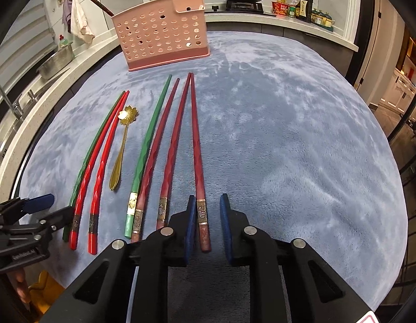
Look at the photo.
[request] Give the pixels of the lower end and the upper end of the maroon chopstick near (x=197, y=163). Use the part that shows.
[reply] (x=205, y=252) and (x=192, y=73)
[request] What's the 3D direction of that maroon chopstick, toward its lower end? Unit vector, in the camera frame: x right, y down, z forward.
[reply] x=0.10, y=0.84, z=-0.54
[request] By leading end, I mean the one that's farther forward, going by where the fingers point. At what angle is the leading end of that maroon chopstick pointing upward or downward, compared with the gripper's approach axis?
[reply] 42° upward
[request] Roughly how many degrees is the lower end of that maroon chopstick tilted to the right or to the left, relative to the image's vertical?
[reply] 4° to the right
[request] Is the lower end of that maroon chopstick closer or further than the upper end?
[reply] Closer
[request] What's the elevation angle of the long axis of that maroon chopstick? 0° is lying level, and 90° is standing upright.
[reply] 1°
